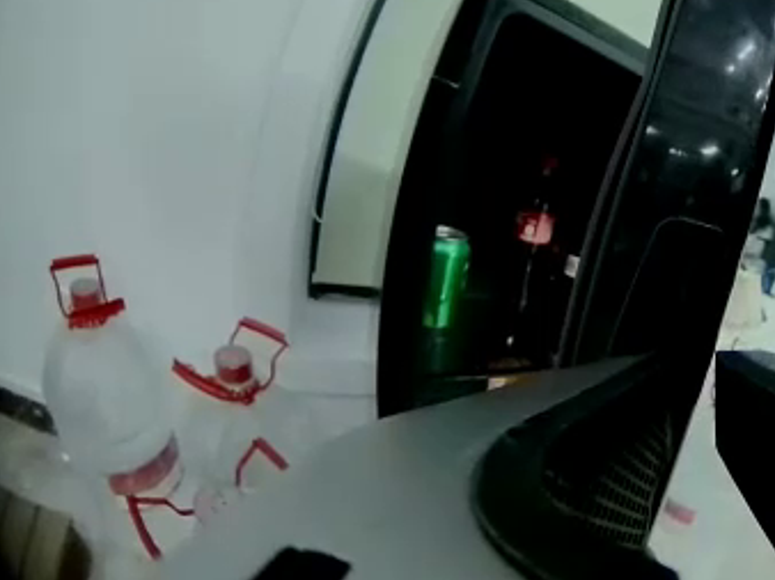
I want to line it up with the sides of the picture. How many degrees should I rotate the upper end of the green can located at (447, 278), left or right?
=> turn it 8° left
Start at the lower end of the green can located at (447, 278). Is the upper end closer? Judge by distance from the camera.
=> yes
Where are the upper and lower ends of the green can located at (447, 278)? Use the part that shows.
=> (455, 227) and (441, 331)
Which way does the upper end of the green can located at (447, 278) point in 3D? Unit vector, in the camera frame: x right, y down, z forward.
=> (0.09, -0.94, -0.34)
